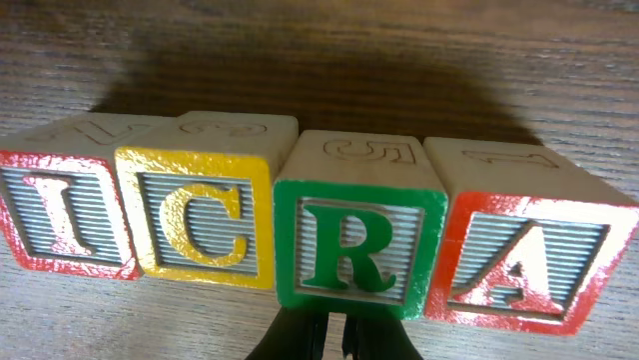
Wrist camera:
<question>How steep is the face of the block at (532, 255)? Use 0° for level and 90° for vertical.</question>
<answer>0 degrees</answer>
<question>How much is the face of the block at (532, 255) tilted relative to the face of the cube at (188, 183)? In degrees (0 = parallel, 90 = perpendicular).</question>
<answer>1 degree</answer>
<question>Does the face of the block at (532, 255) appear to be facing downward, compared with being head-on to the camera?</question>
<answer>yep</answer>
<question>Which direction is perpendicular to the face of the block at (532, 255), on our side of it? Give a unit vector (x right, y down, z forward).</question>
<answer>(-0.10, 0.41, -0.91)</answer>
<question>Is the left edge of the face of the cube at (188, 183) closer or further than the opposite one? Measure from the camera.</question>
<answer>further</answer>
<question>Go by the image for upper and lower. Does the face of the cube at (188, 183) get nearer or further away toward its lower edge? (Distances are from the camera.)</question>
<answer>further away</answer>
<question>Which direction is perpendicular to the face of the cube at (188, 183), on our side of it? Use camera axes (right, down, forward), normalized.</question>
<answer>(-0.09, 0.43, -0.90)</answer>
